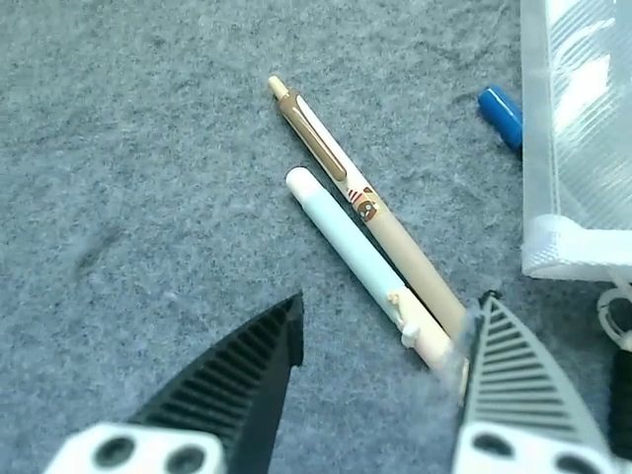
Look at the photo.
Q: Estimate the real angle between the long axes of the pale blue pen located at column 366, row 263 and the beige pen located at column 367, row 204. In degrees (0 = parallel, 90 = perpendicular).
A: 5 degrees.
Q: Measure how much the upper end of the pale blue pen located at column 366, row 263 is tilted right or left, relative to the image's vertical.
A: 39 degrees left.
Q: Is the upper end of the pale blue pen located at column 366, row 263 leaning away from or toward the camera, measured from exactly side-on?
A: Away.
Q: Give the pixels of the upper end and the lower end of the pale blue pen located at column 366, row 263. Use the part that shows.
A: column 290, row 171 and column 447, row 363
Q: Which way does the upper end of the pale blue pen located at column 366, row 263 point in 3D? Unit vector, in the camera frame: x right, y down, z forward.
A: x=-0.59, y=-0.75, z=0.31
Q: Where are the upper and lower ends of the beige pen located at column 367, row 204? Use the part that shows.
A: column 271, row 76 and column 464, row 332
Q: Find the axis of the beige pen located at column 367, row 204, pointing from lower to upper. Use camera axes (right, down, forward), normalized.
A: x=-0.56, y=-0.79, z=0.24
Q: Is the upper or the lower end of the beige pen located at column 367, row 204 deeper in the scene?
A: Upper.
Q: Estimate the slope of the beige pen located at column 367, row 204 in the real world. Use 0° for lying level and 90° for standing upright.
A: 3 degrees.
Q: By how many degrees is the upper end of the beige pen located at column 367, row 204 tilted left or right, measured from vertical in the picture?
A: 37 degrees left.
